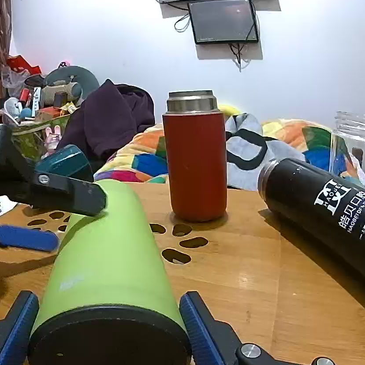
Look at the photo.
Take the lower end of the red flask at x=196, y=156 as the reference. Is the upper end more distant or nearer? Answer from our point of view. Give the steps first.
Ends: upper x=192, y=90; lower x=197, y=221
Axis, lower to upper (right, down, forward): (-0.03, -0.95, -0.33)
Result: Nearer.

